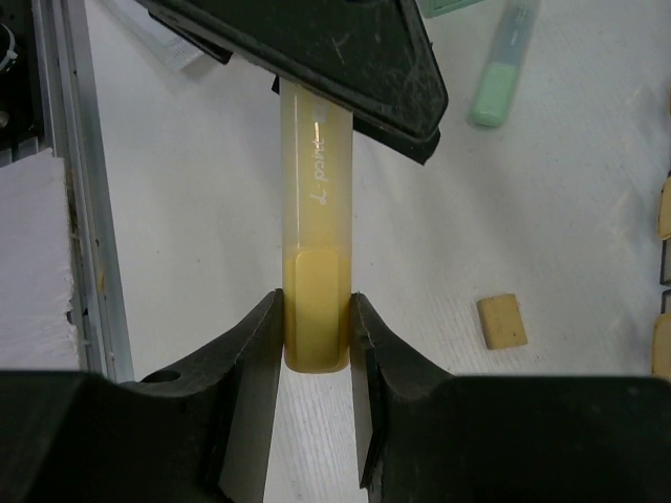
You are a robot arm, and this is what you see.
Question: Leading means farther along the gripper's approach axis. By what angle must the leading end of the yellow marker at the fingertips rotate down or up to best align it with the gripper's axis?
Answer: Turn it 47 degrees down.

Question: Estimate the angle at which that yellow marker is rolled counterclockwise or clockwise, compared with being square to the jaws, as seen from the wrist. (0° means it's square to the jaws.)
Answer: 1 degree counterclockwise.

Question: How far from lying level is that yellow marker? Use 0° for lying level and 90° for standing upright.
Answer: 22 degrees.

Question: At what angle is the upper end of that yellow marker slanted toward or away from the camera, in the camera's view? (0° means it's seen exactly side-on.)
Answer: 4 degrees toward the camera.

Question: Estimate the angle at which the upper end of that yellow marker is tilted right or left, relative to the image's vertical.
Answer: 0 degrees.

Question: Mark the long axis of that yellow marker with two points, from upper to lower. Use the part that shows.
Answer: (315, 79) and (318, 373)

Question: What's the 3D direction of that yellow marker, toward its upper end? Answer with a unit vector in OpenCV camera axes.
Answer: (0.00, -0.99, -0.12)

